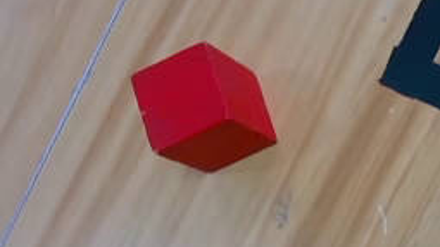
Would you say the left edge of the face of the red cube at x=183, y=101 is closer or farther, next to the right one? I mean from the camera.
farther
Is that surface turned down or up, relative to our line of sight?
up
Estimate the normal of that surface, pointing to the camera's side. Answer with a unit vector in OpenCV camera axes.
x=-0.56, y=-0.27, z=-0.78
